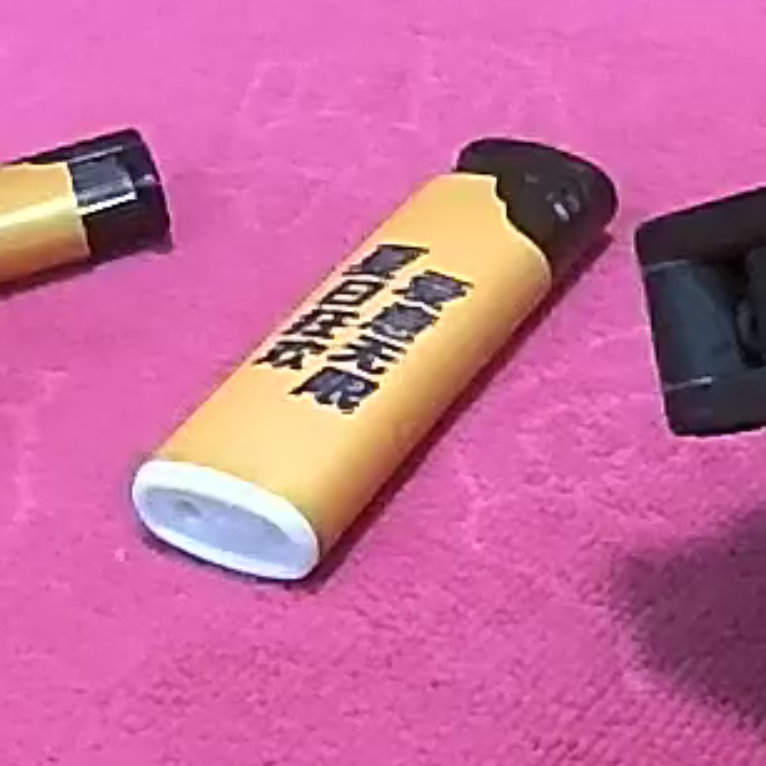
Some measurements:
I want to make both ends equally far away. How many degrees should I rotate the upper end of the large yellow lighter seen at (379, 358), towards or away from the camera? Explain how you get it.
Ends: upper (579, 150); lower (189, 575)
Axis, lower to upper (right, down, forward): [0.50, -0.57, 0.66]
Result: turn it 43° towards the camera
